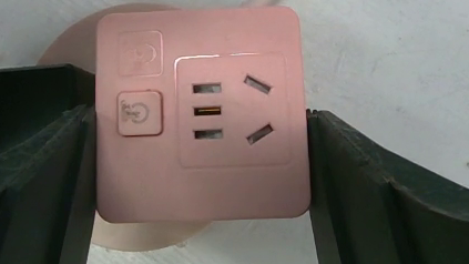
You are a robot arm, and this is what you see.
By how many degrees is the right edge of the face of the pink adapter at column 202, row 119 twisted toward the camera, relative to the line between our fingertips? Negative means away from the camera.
4
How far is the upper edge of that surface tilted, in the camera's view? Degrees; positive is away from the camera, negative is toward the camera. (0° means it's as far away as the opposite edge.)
4
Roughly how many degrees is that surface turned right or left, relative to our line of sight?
Left by 5°
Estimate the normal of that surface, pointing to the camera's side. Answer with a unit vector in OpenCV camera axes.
(-0.01, -0.04, -1.00)
